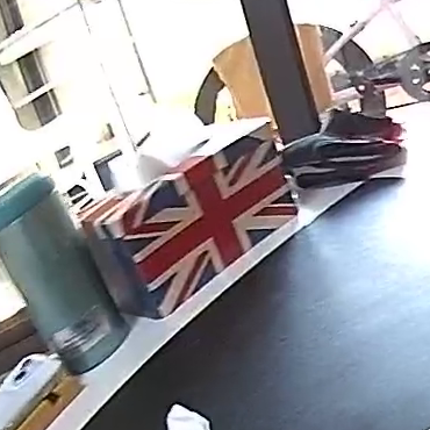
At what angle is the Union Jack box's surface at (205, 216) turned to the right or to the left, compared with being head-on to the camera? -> 32° right
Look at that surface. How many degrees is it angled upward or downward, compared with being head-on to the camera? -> 3° down
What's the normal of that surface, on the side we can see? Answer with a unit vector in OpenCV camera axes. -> [0.54, 0.05, -0.84]
